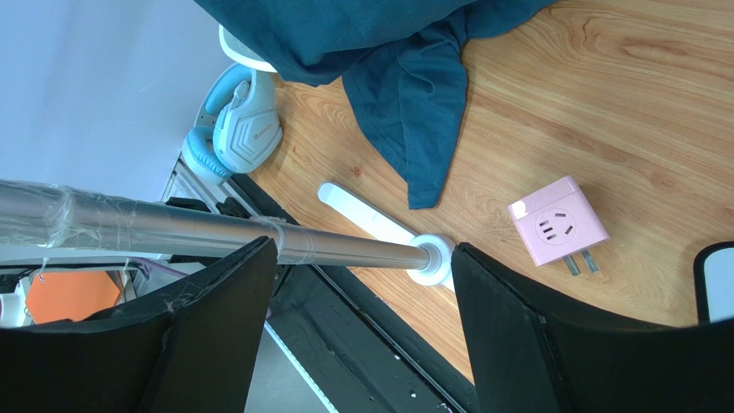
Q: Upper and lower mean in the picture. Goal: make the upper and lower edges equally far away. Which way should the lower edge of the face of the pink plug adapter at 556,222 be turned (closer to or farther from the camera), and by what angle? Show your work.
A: Normal (right, down, forward): [-0.57, -0.11, -0.81]
Result: Turn it farther from the camera by 4°.
